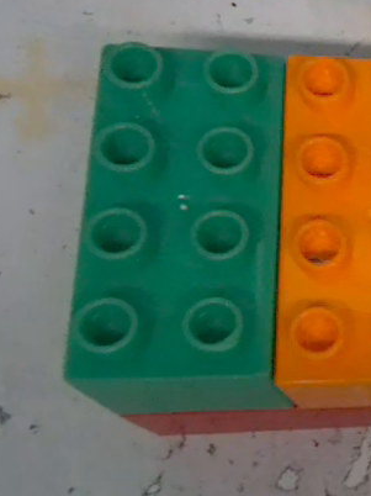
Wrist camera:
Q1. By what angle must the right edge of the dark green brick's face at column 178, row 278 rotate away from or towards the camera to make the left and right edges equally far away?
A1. turn it away from the camera by 20 degrees

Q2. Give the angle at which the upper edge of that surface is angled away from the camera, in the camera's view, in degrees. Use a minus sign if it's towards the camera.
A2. 23

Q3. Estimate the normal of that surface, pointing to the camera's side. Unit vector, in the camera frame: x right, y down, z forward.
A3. x=-0.30, y=-0.40, z=-0.87

